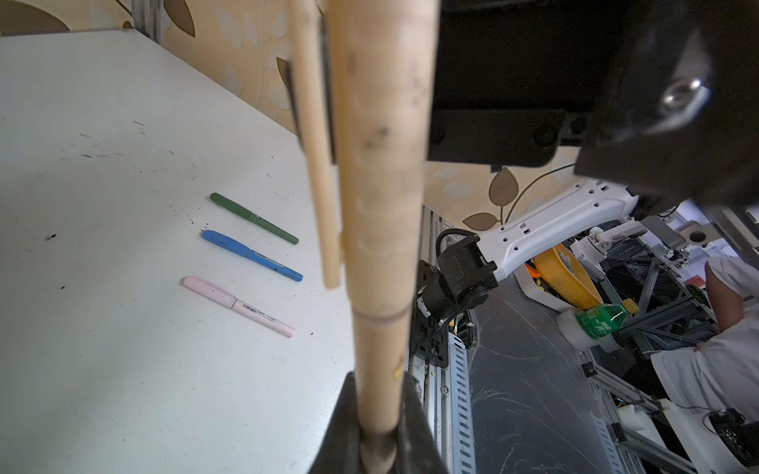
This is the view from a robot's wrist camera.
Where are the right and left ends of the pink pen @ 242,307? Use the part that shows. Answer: 293,334 and 183,277
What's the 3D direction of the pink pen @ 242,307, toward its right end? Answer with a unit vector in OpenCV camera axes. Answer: (0.85, 0.50, 0.17)
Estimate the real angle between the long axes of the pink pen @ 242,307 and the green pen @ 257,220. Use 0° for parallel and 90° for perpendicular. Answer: 6°
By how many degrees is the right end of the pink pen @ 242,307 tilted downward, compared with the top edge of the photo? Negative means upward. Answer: 27
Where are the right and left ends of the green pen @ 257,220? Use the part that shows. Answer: 297,242 and 210,194
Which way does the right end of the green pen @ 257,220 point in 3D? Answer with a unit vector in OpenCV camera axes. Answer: (0.84, 0.47, 0.27)
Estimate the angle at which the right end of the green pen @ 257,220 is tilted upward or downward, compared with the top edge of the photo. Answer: down by 29°
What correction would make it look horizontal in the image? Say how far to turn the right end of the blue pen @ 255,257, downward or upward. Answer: turn it up by 26°
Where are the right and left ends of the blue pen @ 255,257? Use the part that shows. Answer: 302,279 and 203,231
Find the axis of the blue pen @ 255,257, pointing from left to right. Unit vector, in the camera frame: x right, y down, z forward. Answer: (0.84, 0.46, 0.28)
